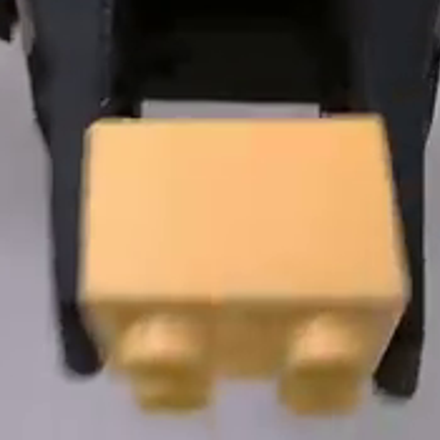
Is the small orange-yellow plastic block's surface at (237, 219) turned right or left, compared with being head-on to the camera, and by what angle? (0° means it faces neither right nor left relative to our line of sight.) Right by 1 deg
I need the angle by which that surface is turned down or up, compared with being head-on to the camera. Up by 18 deg
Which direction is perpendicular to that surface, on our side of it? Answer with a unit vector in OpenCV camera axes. [0.01, -0.31, -0.95]
